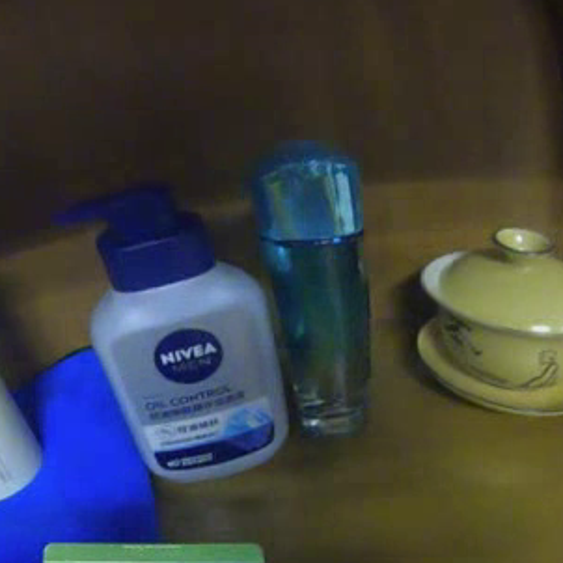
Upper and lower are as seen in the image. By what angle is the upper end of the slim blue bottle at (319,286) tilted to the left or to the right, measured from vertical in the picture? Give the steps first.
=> Ends: upper (296,142); lower (332,435)
Result: 7 deg left
